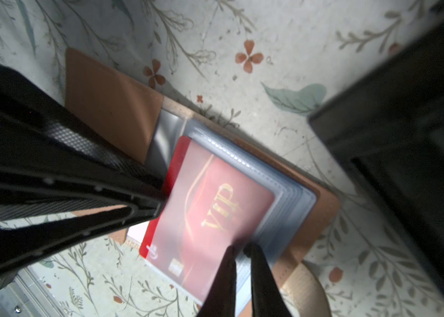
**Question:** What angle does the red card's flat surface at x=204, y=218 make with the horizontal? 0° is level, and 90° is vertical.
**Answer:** 6 degrees

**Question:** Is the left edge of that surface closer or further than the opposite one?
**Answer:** Further

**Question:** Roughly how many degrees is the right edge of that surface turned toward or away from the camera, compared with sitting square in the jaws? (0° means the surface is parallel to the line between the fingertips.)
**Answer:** Toward by 12 degrees

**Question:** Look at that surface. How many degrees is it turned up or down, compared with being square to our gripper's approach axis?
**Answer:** Up by 17 degrees

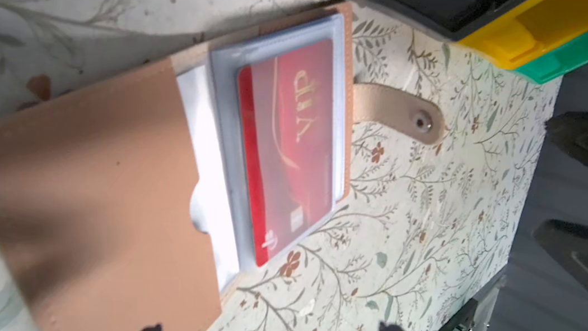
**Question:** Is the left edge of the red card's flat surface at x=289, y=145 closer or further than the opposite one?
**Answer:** Closer

